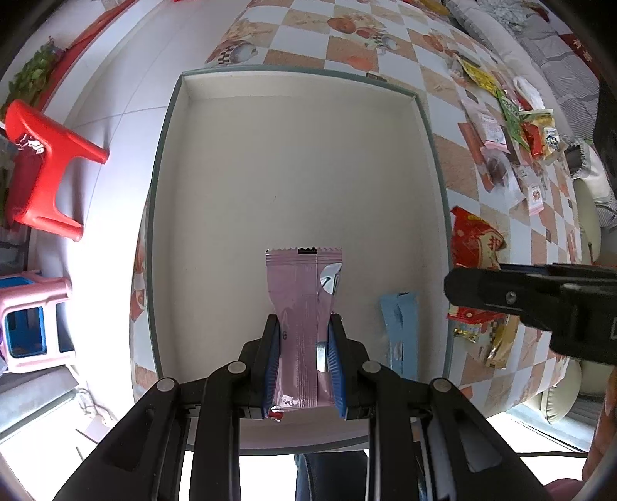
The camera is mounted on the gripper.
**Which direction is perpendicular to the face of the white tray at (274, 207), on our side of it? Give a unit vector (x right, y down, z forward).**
(0.16, -0.11, -0.98)

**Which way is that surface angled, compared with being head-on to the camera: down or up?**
Up.

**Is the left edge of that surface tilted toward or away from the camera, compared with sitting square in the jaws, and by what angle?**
7° toward.

